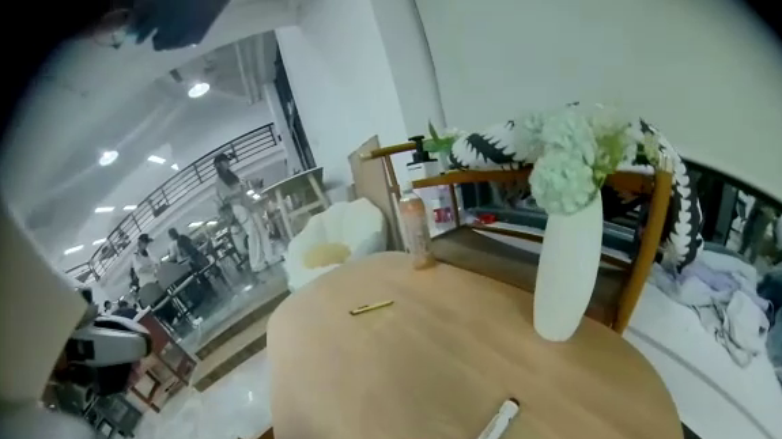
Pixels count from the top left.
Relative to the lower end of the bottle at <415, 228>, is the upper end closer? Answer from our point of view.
yes
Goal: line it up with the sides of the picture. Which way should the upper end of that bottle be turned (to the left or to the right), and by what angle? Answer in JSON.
{"turn": "right", "degrees": 12}
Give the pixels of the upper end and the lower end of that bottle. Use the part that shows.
<406, 187> and <424, 268>
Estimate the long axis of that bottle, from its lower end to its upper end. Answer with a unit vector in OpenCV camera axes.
[-0.25, -0.96, -0.12]
